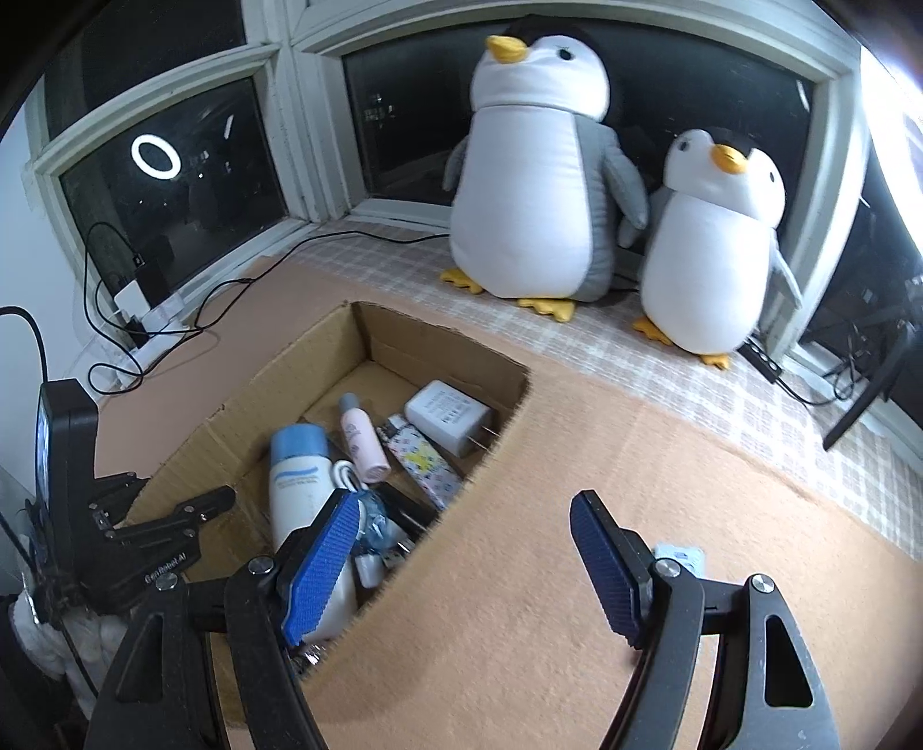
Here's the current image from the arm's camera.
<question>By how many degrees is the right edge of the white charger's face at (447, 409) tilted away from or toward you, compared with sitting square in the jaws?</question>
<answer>toward me by 5 degrees</answer>
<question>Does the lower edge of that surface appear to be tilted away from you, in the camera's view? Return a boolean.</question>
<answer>false</answer>
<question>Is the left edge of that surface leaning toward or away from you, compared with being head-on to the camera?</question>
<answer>away from me</answer>
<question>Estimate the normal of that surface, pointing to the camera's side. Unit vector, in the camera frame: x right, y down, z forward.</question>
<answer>x=-0.10, y=-0.70, z=-0.71</answer>
